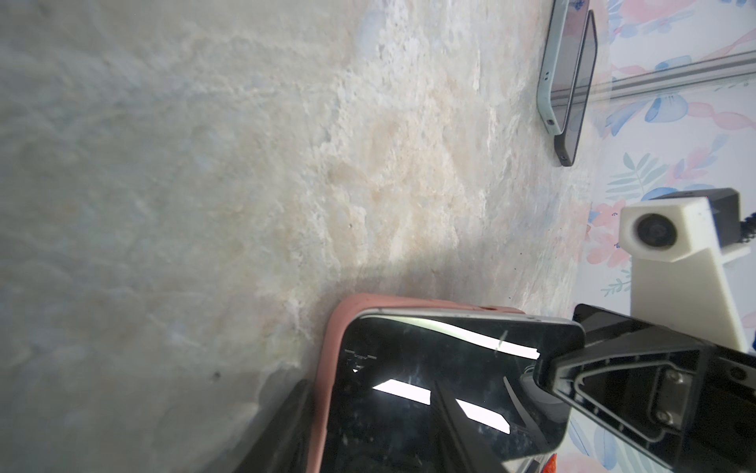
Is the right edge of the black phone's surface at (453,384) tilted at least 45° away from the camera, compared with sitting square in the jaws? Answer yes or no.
no
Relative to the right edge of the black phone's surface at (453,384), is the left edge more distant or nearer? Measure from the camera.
nearer
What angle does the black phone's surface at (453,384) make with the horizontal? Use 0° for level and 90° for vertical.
21°
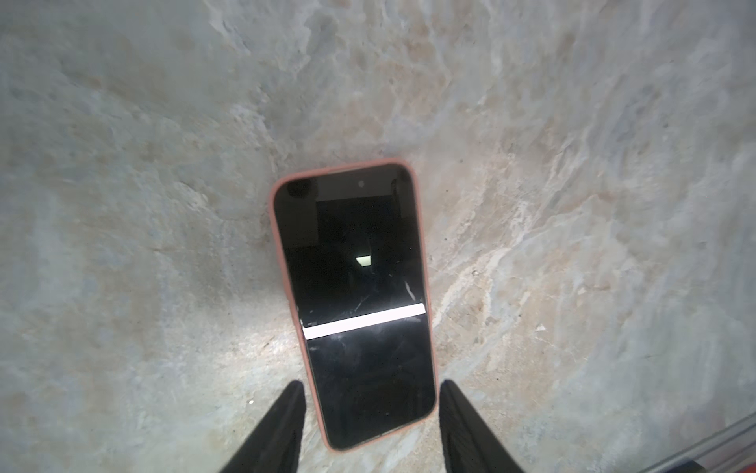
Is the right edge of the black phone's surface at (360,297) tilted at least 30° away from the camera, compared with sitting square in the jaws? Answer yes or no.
no
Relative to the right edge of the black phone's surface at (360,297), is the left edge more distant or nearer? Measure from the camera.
nearer
